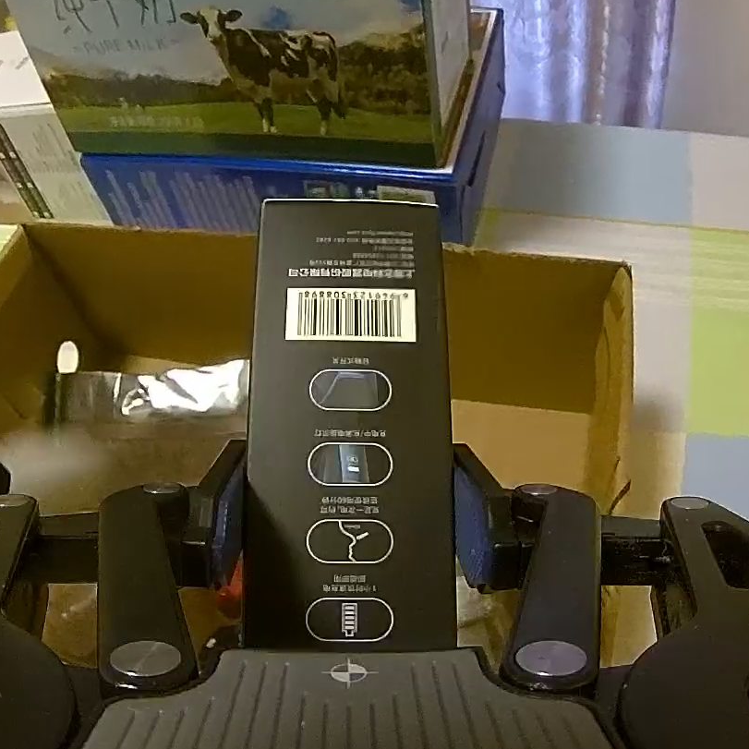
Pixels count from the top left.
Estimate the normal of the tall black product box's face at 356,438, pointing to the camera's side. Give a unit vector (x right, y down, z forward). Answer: (0.04, -0.32, -0.95)
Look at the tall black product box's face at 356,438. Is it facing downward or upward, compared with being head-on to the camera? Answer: Upward.
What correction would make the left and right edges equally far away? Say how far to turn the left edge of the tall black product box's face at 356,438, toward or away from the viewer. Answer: Turn it 1° away from the viewer.
